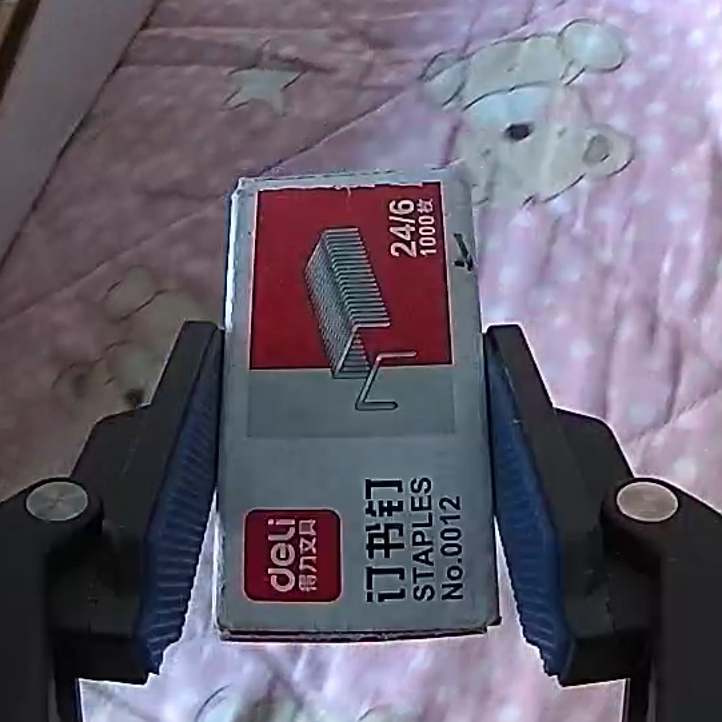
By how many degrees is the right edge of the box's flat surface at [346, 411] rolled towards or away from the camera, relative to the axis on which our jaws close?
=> 6° towards the camera.
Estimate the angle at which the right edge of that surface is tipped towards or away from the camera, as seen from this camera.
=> 6° towards the camera.
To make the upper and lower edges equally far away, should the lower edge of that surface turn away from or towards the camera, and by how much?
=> Turn it 13° away from the camera.
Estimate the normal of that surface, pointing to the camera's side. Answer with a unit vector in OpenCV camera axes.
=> [-0.09, -0.29, -0.95]
